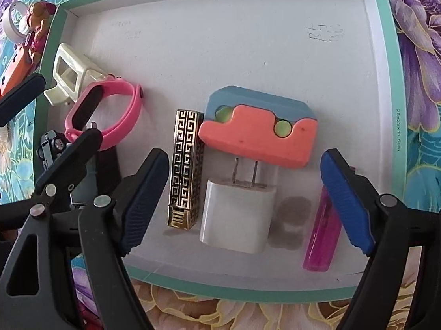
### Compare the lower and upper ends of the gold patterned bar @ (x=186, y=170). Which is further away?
The lower end.

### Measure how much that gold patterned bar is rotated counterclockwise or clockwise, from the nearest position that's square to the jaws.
3 degrees clockwise.

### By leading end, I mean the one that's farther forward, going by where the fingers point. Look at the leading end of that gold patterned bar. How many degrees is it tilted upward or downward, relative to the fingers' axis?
66 degrees upward.

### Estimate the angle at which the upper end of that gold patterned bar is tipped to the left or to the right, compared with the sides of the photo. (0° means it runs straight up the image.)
2 degrees to the right.

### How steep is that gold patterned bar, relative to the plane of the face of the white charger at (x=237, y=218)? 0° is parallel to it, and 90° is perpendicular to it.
1 degree.

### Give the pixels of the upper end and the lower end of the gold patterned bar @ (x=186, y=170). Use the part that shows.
(x=190, y=110) and (x=185, y=229)

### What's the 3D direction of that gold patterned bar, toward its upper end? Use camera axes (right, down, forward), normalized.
(0.06, -0.99, -0.16)

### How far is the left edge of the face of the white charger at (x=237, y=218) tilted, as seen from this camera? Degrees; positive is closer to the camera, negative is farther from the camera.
-9

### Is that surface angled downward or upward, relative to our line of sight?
Downward.

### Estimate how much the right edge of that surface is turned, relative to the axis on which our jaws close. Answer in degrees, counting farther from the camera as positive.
-7

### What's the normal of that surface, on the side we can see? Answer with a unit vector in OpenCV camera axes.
(-0.21, 0.12, -0.97)

